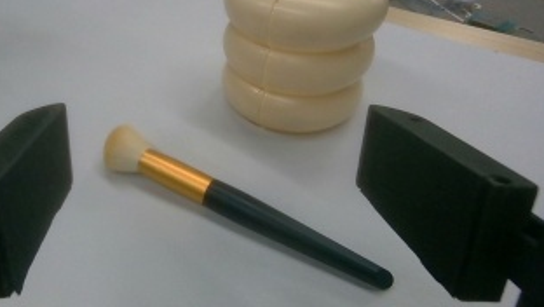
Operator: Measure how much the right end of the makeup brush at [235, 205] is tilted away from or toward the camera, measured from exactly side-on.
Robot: Toward the camera by 12 degrees.
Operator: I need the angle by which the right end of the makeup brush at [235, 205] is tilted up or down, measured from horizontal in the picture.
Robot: Down by 26 degrees.
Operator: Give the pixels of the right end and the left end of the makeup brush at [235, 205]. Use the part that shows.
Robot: [392, 282] and [105, 141]
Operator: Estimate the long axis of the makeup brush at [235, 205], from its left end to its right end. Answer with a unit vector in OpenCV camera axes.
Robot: [0.92, 0.38, -0.14]
